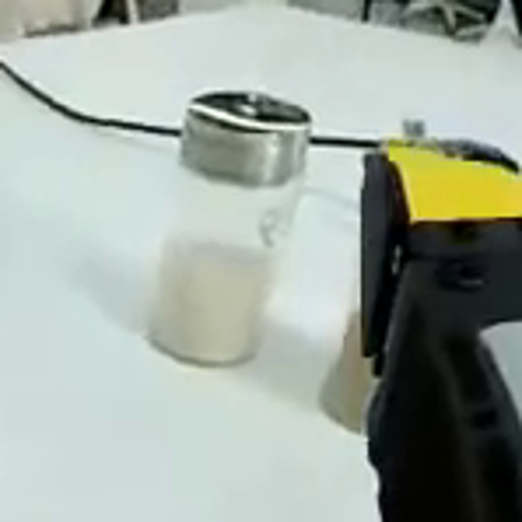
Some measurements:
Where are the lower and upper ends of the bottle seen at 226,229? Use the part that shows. 188,362 and 260,95
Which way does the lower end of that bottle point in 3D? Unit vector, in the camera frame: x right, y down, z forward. [-0.22, 0.84, 0.49]
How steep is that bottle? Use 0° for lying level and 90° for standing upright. 87 degrees
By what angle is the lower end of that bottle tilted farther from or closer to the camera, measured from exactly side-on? farther by 29 degrees
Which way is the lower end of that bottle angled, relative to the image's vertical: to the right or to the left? left
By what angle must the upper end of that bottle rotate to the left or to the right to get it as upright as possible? turn it left by 3 degrees
